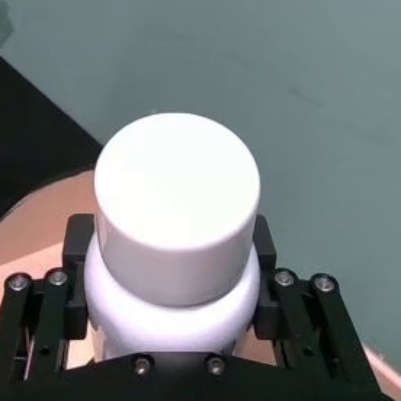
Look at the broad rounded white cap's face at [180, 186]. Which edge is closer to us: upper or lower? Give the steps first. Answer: Normal (right, down, forward): (0.07, -0.51, -0.86)
Result: The lower edge
